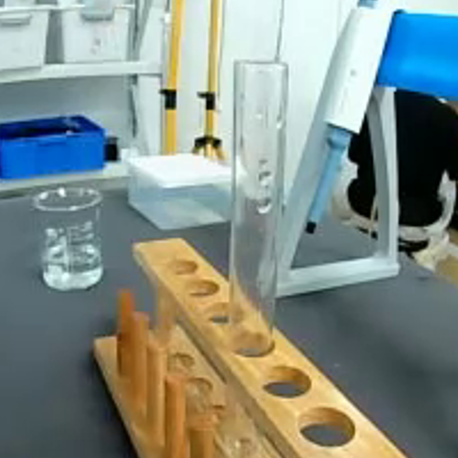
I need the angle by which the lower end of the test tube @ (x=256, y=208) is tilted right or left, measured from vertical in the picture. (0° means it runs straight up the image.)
2° left
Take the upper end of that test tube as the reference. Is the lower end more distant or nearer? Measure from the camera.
More distant
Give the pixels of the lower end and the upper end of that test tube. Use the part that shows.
(x=249, y=356) and (x=260, y=62)
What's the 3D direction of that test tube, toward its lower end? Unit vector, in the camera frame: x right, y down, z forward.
[-0.01, 0.91, 0.42]
